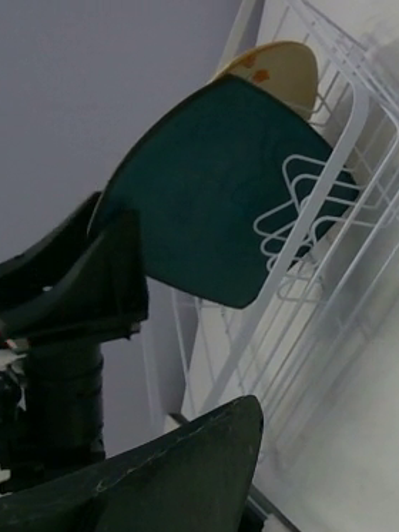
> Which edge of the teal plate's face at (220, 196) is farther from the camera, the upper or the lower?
lower
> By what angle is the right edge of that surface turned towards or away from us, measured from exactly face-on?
12 deg away
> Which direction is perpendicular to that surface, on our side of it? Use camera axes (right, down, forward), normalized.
x=0.18, y=0.47, z=-0.87
